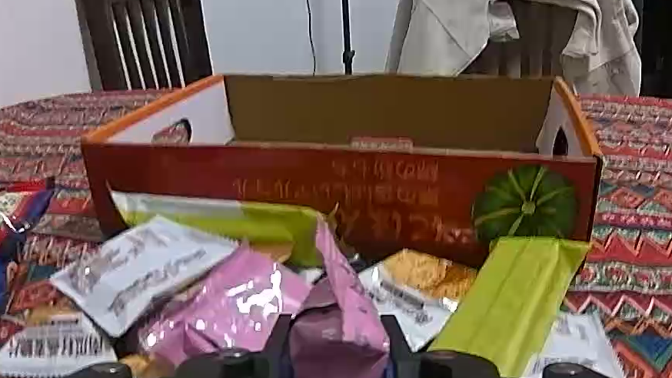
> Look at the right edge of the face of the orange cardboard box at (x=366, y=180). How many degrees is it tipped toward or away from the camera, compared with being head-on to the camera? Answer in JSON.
{"direction": "toward", "degrees": 13}
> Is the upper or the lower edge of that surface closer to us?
The upper edge.
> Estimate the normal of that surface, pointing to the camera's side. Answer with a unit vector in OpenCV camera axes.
x=-0.26, y=0.39, z=-0.89
